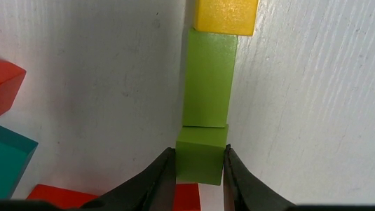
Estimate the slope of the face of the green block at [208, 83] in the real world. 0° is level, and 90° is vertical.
1 degree

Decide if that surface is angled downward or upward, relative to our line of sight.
downward

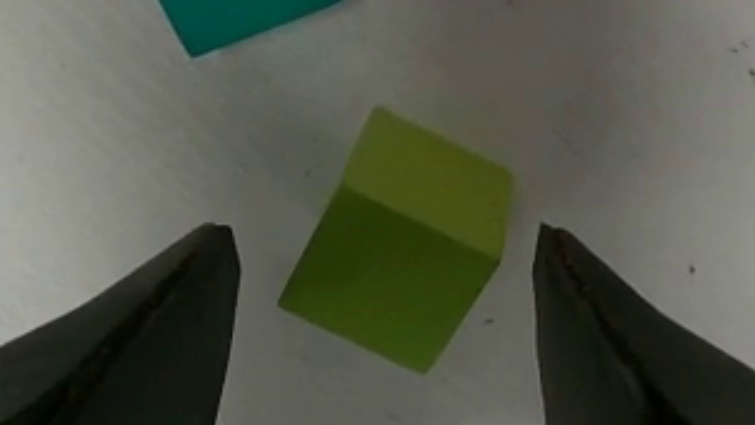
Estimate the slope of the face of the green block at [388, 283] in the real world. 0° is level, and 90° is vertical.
2 degrees

